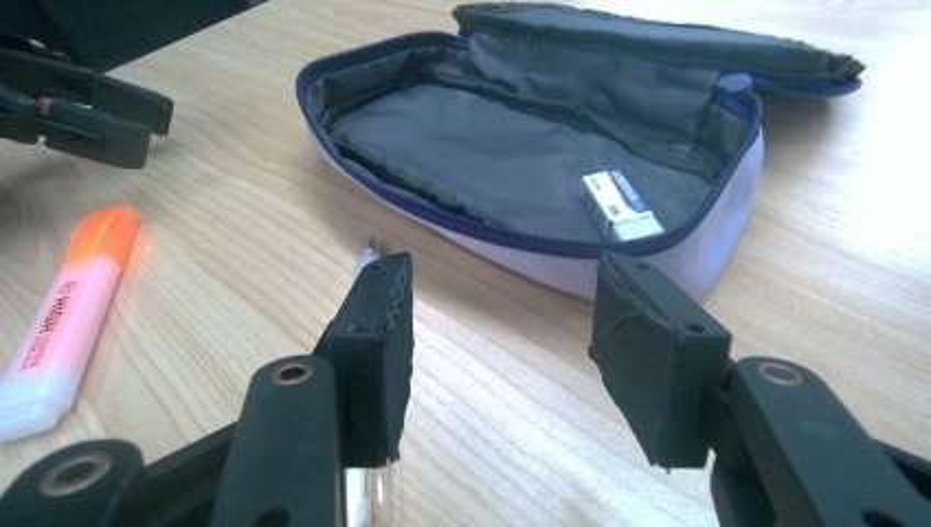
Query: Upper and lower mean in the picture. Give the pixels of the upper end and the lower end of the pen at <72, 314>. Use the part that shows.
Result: <114, 203> and <22, 441>
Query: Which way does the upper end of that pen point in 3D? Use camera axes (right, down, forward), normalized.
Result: (-0.27, -0.69, 0.67)
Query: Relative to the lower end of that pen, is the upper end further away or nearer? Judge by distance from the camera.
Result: Further away.
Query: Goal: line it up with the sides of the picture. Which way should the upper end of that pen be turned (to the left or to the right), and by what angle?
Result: Turn it 21 degrees left.
